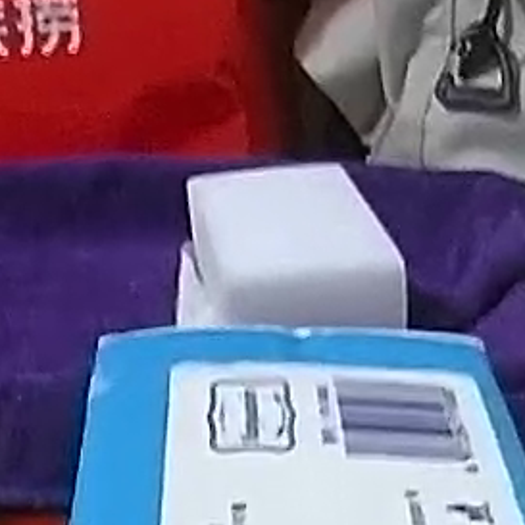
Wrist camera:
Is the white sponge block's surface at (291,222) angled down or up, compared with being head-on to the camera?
up
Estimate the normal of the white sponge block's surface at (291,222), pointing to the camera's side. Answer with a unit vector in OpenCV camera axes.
x=-0.07, y=-0.90, z=-0.44
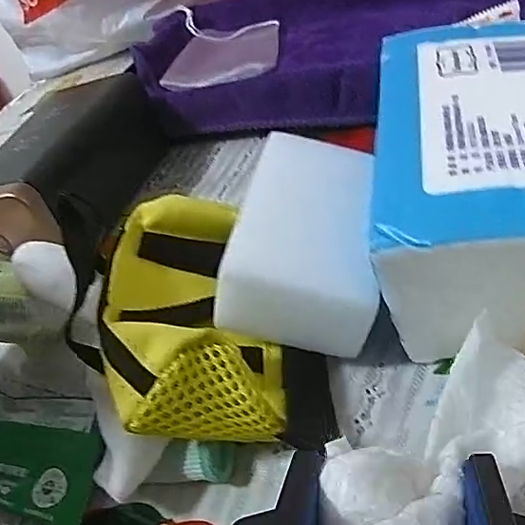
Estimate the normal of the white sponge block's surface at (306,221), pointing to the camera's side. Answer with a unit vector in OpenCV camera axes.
x=0.12, y=-0.69, z=-0.71
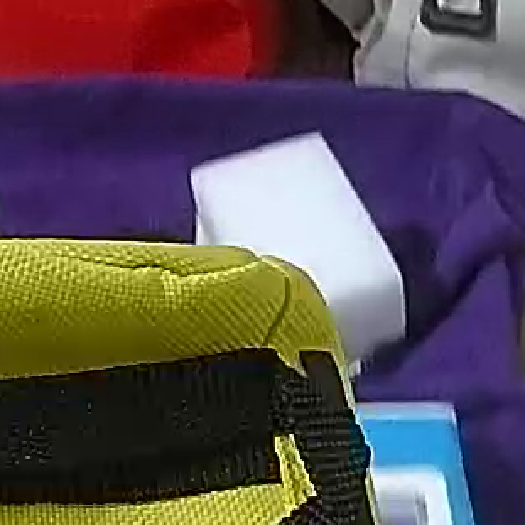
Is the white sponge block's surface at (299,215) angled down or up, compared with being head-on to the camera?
up
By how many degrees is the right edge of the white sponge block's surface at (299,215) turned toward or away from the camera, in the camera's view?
6° toward
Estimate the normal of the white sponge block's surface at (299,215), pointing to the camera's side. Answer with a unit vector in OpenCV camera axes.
x=-0.09, y=-0.73, z=-0.68
